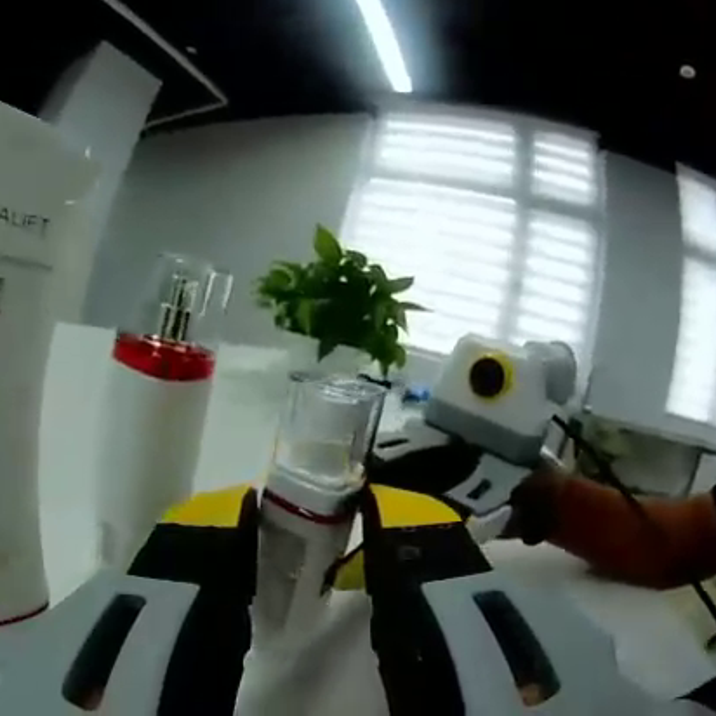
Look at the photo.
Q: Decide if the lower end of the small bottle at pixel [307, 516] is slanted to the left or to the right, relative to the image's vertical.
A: to the left
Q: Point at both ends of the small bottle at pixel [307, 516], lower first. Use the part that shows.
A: [271, 650] and [339, 376]
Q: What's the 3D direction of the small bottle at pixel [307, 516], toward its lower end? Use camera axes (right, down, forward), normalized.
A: (-0.20, 0.98, 0.03)
